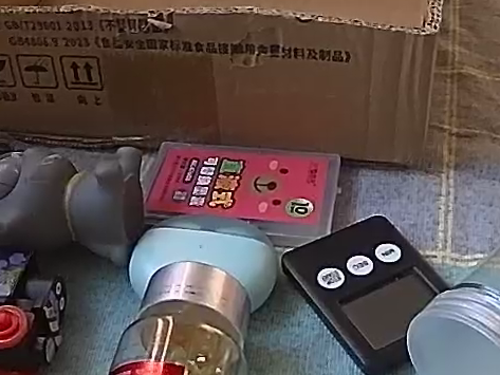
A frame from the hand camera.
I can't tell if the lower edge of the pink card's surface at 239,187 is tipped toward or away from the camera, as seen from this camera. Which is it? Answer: Toward
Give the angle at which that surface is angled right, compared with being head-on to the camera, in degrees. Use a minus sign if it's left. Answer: -5
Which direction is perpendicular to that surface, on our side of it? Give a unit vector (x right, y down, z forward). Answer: (-0.05, -0.75, -0.66)
